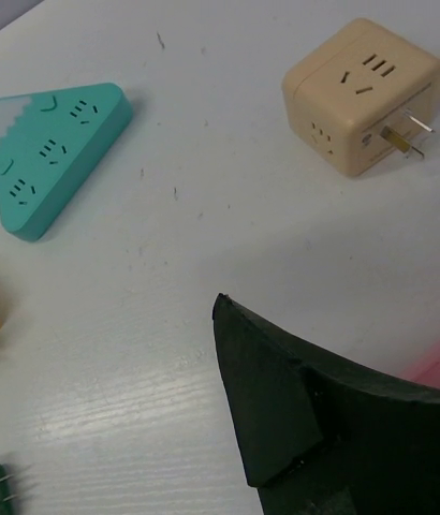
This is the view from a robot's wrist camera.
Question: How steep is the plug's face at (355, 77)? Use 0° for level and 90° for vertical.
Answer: 5 degrees

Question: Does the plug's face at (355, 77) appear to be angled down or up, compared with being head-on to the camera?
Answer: up

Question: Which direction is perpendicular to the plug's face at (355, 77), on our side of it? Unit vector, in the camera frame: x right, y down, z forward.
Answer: (-0.30, -0.28, -0.91)

